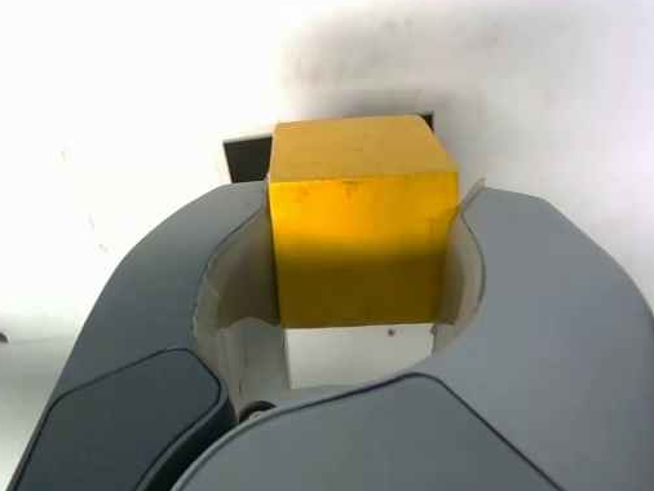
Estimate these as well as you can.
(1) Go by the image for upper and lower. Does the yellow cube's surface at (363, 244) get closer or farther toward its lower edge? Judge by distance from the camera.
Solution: farther
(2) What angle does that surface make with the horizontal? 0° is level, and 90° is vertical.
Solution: 8°
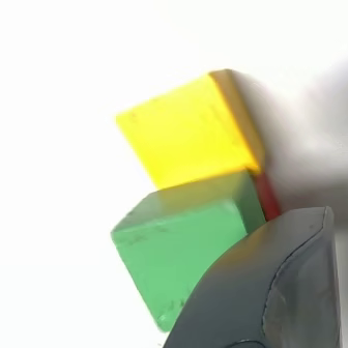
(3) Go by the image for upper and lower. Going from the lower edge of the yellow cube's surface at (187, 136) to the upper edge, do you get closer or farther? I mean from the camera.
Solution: closer
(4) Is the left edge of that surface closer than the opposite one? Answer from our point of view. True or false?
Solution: false
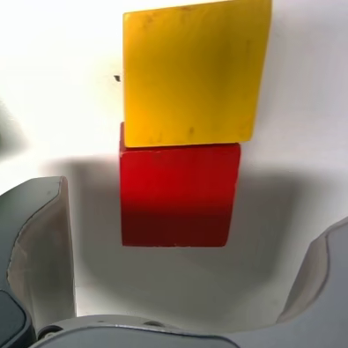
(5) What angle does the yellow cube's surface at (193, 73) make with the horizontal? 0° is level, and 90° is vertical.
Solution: 1°
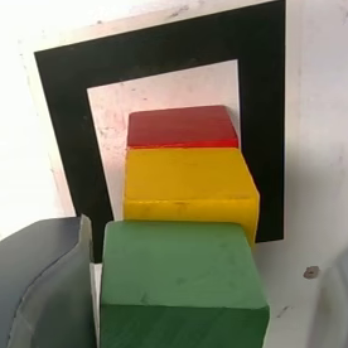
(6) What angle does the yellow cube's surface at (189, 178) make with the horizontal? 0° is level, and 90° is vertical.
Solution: 88°
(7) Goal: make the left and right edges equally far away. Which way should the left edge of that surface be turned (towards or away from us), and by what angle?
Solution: 0°
